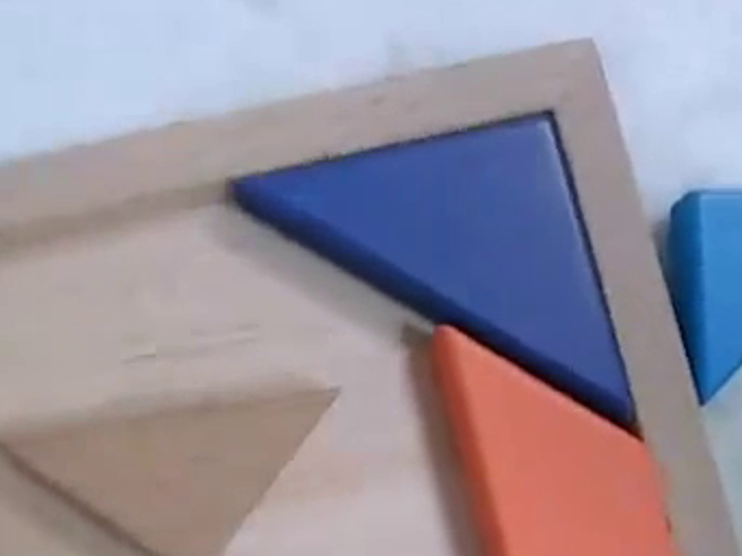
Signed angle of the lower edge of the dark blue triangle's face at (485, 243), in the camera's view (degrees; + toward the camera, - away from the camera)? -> 20
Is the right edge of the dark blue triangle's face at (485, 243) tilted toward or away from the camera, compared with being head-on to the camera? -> Away
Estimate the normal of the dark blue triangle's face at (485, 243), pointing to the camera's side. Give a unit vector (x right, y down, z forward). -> (0.15, -0.30, -0.94)
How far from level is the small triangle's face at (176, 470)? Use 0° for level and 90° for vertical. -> 2°
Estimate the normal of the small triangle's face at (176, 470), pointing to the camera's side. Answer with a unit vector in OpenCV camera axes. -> (0.14, -0.28, -0.95)
